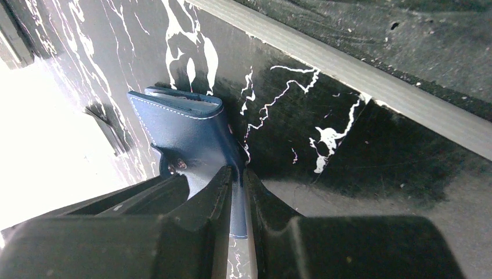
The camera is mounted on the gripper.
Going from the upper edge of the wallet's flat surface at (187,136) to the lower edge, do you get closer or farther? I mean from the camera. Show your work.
Normal (right, down, forward): [-0.50, 0.63, -0.59]
Result: farther
